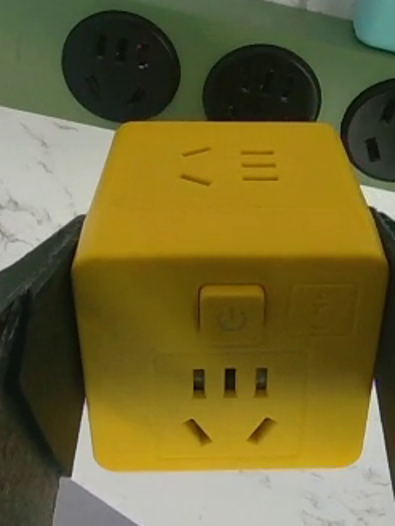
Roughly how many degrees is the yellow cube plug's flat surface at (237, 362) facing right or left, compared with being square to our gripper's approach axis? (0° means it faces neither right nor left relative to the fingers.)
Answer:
right by 3°
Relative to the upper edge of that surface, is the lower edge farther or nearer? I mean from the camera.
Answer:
farther
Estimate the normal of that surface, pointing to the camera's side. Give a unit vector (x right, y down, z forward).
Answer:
(-0.01, 0.56, -0.83)
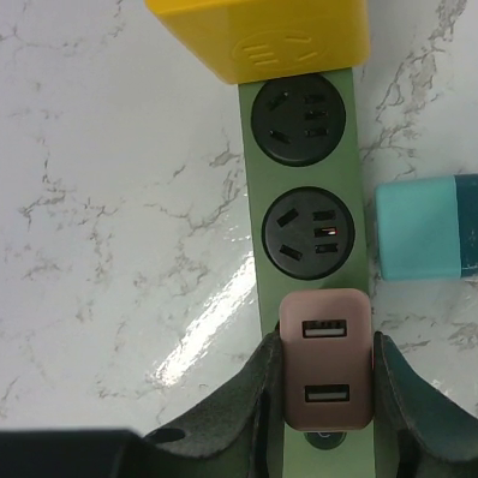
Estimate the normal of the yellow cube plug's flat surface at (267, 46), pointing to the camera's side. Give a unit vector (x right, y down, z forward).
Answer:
(0.12, 0.99, -0.06)
